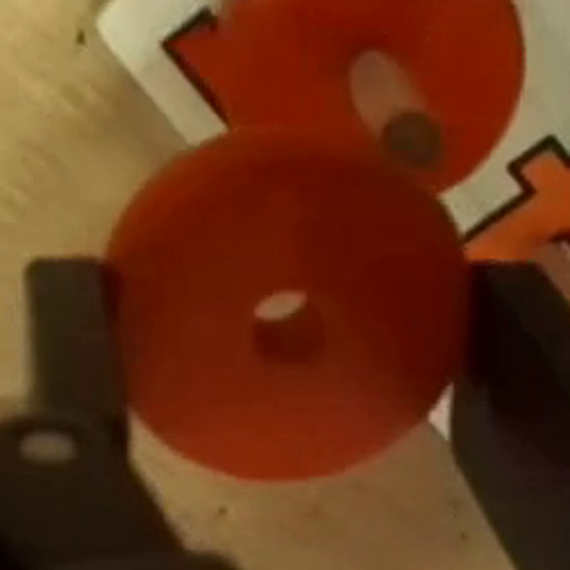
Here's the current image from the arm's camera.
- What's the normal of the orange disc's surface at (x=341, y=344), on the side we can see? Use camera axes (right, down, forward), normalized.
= [0.18, 0.25, -0.95]
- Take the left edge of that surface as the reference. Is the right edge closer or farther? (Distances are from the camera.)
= farther
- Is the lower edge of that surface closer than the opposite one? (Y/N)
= N
